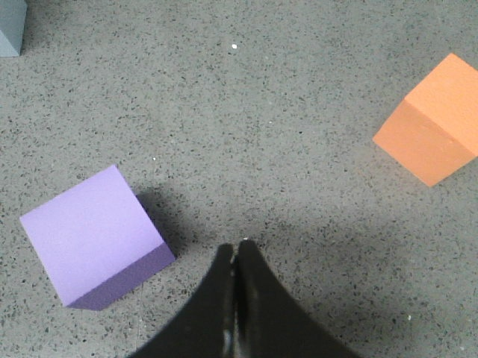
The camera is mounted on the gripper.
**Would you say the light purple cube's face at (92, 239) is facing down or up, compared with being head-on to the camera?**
up

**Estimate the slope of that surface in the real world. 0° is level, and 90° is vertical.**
1 degree

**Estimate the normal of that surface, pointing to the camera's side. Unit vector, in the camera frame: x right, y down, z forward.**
[0.06, -0.34, -0.94]

